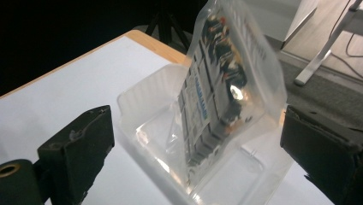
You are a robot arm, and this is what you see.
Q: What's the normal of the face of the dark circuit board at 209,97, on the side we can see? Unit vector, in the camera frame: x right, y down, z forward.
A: [-0.97, -0.05, -0.26]
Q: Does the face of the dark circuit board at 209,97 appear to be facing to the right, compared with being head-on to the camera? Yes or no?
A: No
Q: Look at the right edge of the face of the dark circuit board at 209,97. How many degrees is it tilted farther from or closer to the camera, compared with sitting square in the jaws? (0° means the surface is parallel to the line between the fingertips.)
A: Closer by 75°
